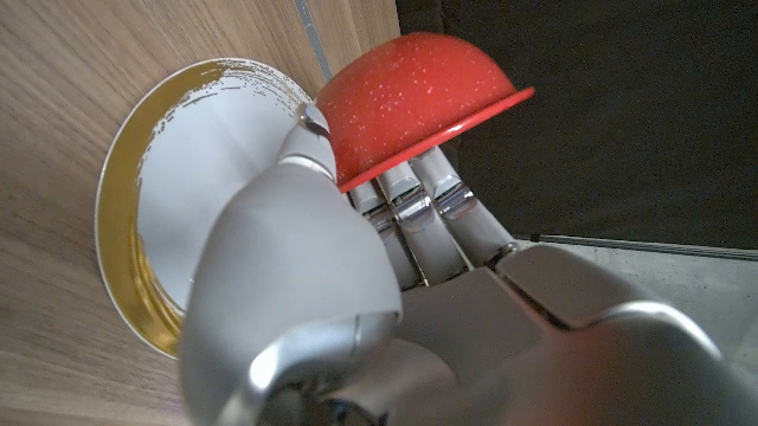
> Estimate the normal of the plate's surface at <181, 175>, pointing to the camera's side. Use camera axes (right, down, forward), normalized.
x=0.91, y=0.16, z=-0.39
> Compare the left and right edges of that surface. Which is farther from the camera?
right
